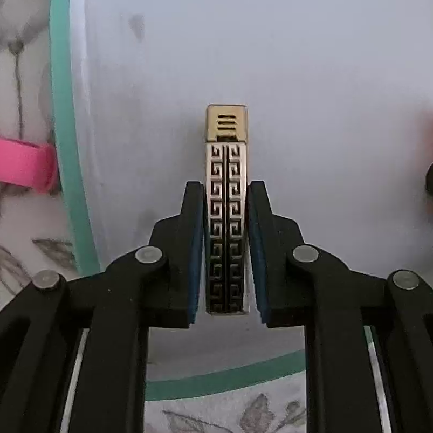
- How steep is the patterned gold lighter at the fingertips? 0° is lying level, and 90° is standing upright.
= 5 degrees.
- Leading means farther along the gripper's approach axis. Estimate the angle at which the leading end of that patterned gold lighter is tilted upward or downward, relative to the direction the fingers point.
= 55 degrees up.
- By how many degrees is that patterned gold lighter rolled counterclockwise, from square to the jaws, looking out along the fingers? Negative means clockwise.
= 0
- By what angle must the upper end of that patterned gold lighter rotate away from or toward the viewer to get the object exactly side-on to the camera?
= Turn it 2 degrees toward the viewer.
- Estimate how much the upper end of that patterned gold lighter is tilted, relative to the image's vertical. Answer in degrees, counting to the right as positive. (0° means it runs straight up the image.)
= 0
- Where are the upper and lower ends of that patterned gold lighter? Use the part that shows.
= 225,104 and 225,314
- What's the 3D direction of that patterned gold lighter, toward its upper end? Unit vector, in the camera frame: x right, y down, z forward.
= (0.00, -1.00, 0.01)
